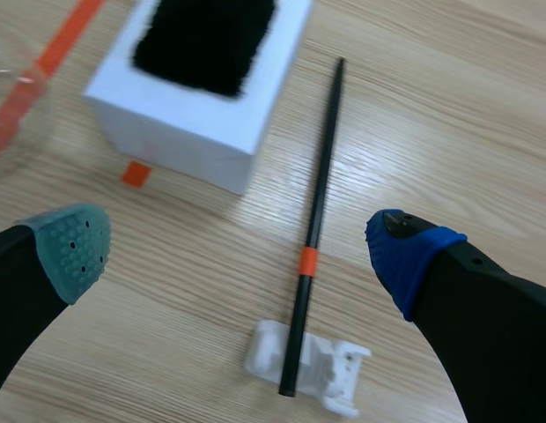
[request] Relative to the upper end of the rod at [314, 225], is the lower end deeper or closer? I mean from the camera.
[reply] Closer.
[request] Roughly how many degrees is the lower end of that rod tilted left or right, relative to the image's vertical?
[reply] Left by 9°.
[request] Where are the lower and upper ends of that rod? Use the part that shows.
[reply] [286, 396] and [341, 58]
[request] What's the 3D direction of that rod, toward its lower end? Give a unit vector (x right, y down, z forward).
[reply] [-0.20, 0.89, -0.42]
